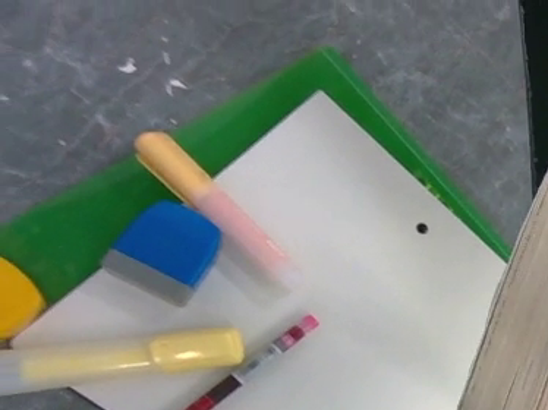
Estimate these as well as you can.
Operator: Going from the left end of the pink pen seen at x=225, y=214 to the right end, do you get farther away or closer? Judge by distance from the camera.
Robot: closer
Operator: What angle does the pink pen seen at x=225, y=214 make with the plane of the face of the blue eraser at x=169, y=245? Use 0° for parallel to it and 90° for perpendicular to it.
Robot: 3°
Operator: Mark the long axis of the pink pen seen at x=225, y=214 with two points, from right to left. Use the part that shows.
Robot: x=297, y=284 and x=141, y=134
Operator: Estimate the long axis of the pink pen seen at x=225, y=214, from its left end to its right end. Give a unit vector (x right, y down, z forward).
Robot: x=0.66, y=0.73, z=-0.18
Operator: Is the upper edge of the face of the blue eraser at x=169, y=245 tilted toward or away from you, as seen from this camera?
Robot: away
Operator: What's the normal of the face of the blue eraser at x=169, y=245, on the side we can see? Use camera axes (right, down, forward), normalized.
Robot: x=0.11, y=-0.39, z=-0.92
